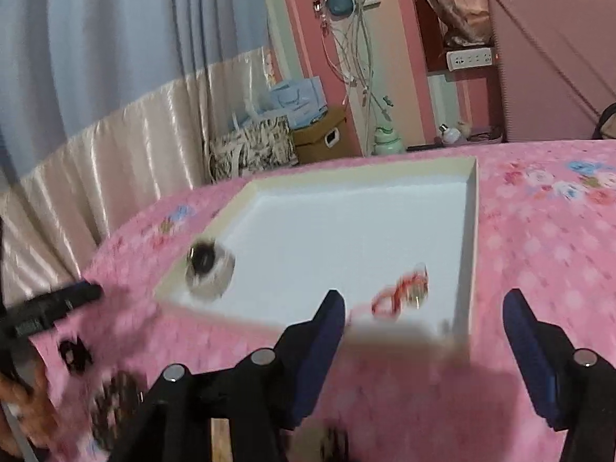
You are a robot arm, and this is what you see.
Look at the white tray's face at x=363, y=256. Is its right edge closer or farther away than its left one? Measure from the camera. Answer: Closer
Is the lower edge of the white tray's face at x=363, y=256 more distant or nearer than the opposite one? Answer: Nearer
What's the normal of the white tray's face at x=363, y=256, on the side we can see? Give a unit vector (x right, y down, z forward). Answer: [-0.36, -0.78, -0.52]
